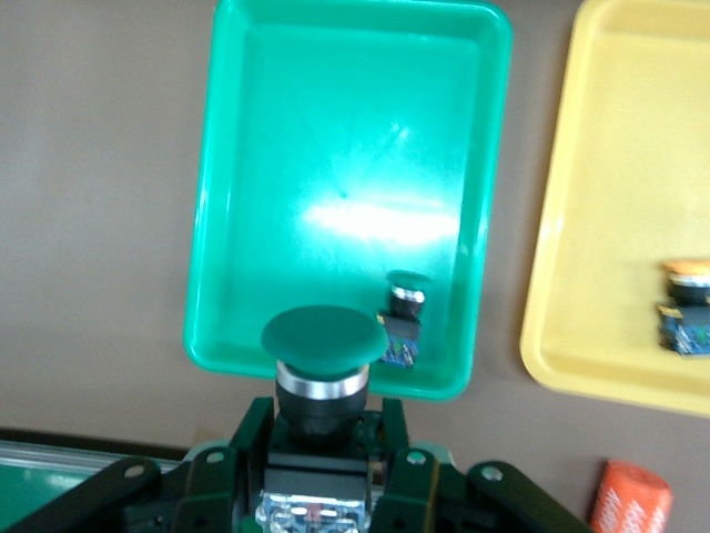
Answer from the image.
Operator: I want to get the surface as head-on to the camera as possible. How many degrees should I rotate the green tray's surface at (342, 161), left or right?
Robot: Turn it right by 6°.
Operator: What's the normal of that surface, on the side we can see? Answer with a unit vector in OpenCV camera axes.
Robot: x=-0.07, y=0.04, z=-1.00
